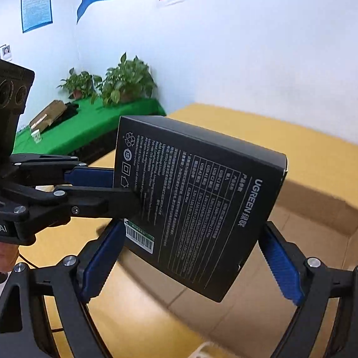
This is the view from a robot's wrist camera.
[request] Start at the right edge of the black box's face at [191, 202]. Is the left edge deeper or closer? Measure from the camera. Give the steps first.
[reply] Normal (right, down, forward): [-0.44, 0.23, -0.87]
Result: Deeper.
